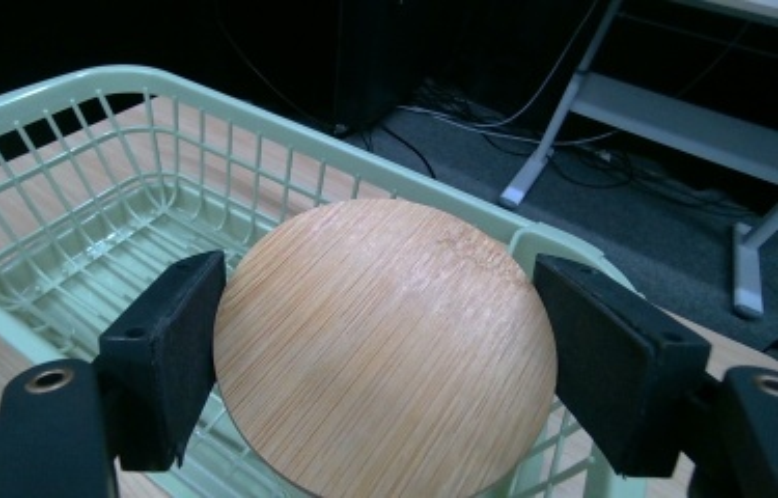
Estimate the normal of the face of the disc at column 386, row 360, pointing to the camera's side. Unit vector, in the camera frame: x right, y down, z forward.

x=0.14, y=-0.50, z=-0.86

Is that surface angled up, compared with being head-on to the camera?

Yes.

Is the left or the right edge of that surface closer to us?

The left edge.

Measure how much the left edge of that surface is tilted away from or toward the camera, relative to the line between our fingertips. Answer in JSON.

{"direction": "toward", "degrees": 2}

